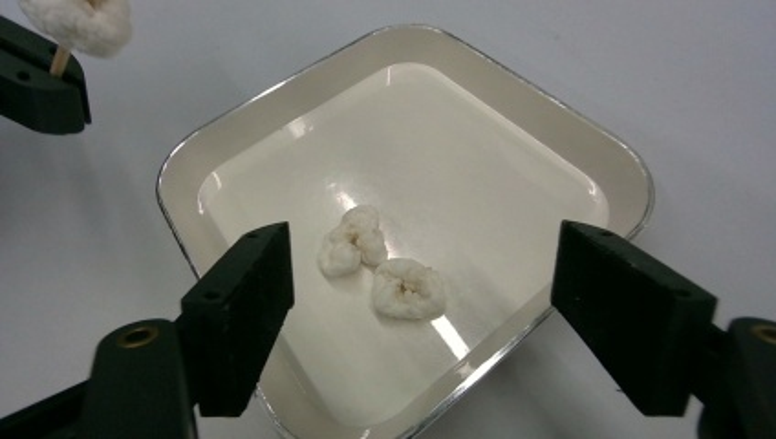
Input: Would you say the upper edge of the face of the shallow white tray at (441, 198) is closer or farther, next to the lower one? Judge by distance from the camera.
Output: Farther
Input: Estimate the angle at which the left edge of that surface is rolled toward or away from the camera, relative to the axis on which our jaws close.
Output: Away by 7 degrees
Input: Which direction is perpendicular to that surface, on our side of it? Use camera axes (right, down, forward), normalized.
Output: [-0.12, -0.53, -0.84]
